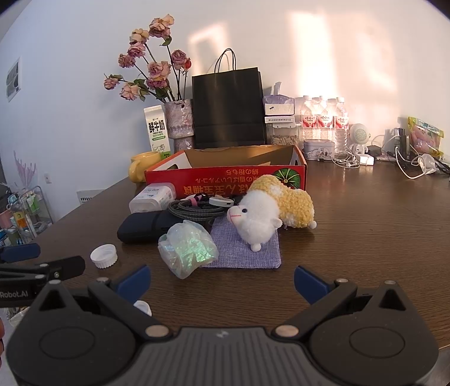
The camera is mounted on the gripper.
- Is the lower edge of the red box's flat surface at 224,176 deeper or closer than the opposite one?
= deeper
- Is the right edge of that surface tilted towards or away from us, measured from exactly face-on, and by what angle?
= towards us by 12 degrees
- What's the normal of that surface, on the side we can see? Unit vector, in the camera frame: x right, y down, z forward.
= (-0.20, 0.40, -0.89)
